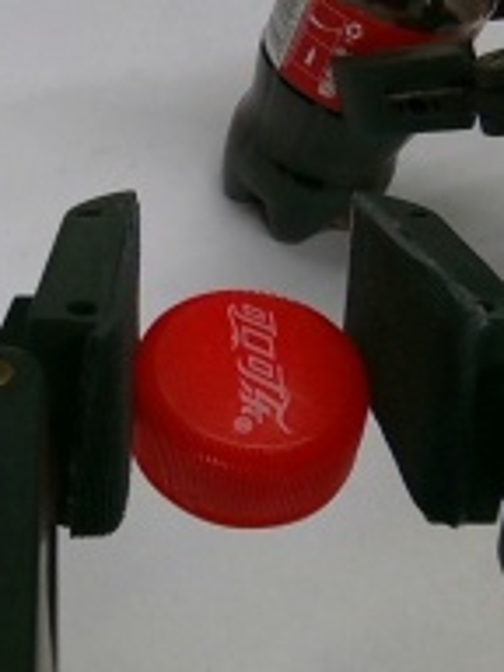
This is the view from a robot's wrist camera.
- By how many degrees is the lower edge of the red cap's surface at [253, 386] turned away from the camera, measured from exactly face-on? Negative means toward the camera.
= -36
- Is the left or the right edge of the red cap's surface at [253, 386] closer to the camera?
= the left edge
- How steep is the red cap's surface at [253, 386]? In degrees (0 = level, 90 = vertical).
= 10 degrees
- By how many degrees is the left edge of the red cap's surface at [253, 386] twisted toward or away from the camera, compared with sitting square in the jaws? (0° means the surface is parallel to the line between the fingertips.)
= toward the camera by 7 degrees
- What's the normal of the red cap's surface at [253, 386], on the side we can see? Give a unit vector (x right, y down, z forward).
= x=0.17, y=-0.63, z=-0.76
